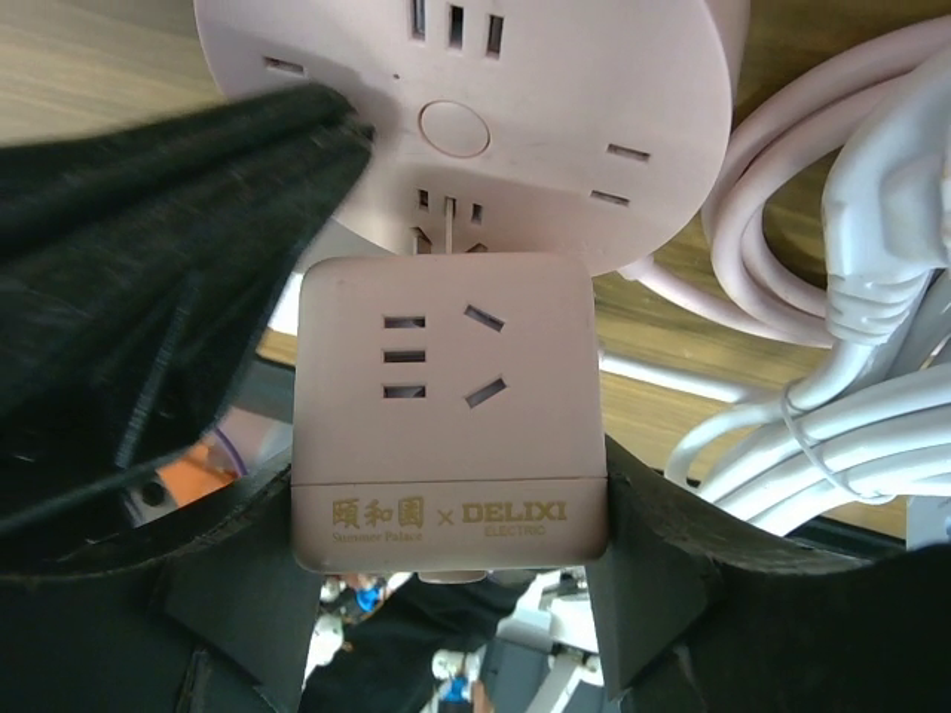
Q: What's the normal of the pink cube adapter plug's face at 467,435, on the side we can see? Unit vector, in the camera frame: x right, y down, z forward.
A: [0.03, -0.19, -0.98]
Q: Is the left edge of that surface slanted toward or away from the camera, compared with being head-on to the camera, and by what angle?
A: 1° toward.
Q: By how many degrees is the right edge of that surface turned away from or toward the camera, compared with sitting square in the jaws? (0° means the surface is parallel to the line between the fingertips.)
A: 3° away.
